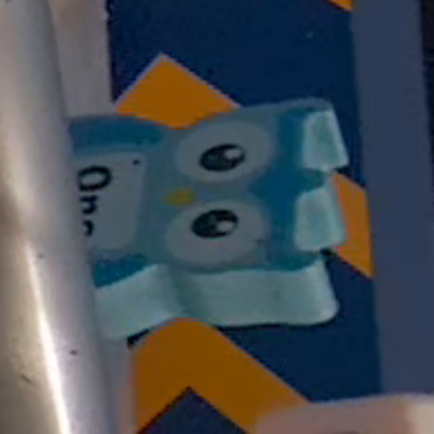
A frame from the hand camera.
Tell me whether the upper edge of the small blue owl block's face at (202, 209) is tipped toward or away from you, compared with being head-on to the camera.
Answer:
Away.
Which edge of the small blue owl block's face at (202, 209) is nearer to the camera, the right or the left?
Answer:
Right.
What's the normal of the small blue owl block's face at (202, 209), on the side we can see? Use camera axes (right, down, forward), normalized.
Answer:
(-0.21, -0.64, -0.74)
